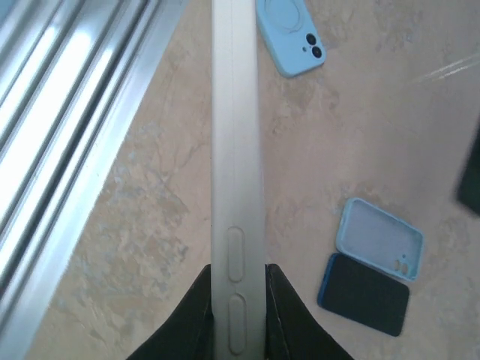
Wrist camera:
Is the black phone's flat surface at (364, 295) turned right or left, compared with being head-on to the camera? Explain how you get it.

Normal (right, down, forward): x=0.37, y=-0.10, z=-0.92
Result: Right.

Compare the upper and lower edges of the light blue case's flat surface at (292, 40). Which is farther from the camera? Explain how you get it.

Normal (right, down, forward): x=0.37, y=-0.07, z=-0.93
Result: Upper.

